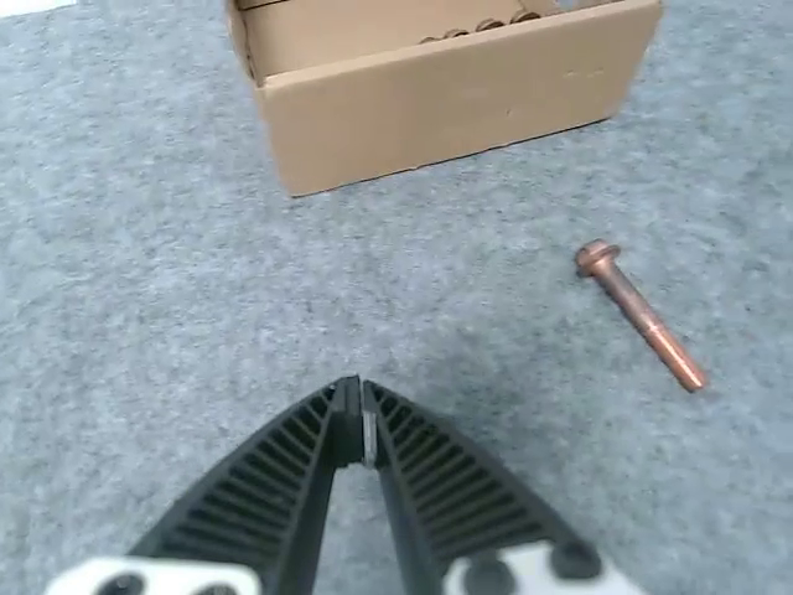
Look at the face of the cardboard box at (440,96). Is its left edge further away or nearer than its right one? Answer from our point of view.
nearer

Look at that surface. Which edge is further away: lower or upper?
lower

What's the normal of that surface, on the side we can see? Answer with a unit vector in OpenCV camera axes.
(0.30, 0.81, -0.51)

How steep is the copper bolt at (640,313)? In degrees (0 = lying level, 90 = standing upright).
4 degrees

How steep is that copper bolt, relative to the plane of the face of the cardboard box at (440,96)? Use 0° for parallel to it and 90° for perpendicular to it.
80 degrees

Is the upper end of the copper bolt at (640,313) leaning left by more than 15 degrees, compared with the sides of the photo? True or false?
true

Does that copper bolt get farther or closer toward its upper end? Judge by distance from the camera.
farther

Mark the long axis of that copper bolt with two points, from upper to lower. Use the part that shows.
(585,245) and (700,388)

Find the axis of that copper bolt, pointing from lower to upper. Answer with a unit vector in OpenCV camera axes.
(-0.45, -0.78, 0.43)

